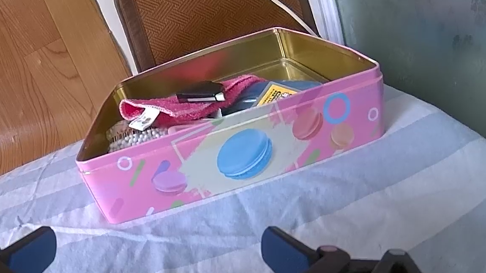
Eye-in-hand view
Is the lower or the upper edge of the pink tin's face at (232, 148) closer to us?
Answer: the upper edge
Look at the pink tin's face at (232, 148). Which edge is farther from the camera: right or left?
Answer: the right edge
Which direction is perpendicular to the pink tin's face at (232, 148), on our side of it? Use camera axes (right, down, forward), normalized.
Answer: (0.22, 0.40, -0.89)
